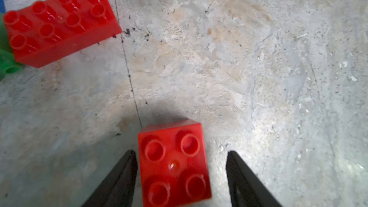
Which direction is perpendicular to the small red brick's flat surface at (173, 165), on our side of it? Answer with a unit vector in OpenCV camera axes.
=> (0.11, 0.00, -0.99)
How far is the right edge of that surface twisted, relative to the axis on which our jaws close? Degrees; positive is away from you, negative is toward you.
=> 5
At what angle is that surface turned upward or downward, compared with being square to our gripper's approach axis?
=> 40 deg upward.
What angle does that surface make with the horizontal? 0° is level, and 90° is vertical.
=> 2 deg.
